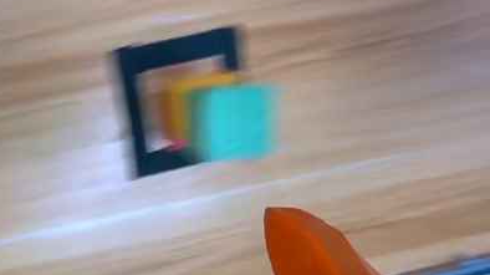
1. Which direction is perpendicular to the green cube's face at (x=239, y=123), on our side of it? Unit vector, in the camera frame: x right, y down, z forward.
x=0.37, y=0.05, z=-0.93
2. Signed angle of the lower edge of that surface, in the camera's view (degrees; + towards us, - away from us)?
-2
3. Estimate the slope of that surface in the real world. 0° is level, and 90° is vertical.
5°
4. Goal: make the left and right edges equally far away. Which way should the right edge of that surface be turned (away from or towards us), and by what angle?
turn it 21° towards us
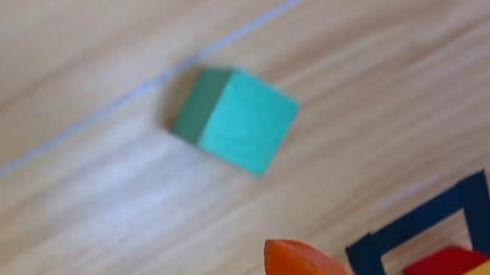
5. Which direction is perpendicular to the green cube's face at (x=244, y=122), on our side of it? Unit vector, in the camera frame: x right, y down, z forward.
x=0.41, y=0.14, z=-0.90
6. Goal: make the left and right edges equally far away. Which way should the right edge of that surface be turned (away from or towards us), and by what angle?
turn it 24° towards us
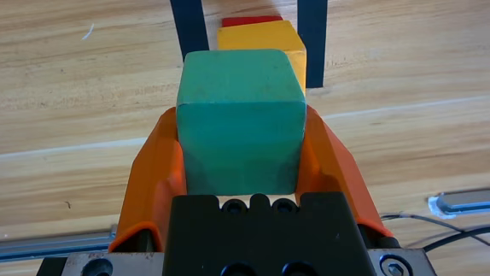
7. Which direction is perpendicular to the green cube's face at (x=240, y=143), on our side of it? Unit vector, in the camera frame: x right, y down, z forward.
x=0.07, y=0.58, z=-0.81
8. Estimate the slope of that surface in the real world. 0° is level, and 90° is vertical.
5°
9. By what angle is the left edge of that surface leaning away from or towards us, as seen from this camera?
4° towards us
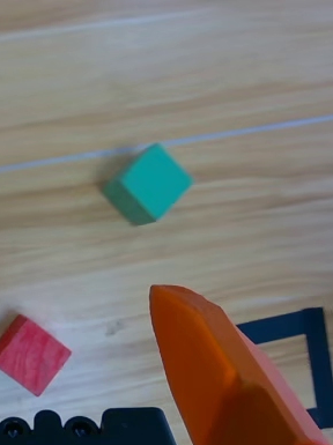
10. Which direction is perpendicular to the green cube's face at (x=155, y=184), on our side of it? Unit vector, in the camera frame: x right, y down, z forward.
x=0.43, y=-0.13, z=-0.90
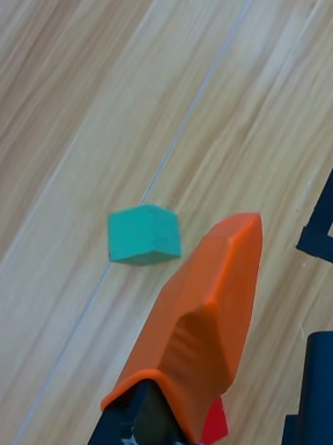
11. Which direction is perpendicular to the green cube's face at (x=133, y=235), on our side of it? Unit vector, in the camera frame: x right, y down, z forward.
x=-0.53, y=-0.20, z=-0.82
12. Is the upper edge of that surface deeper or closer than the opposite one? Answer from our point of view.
deeper
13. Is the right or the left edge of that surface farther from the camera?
the left edge
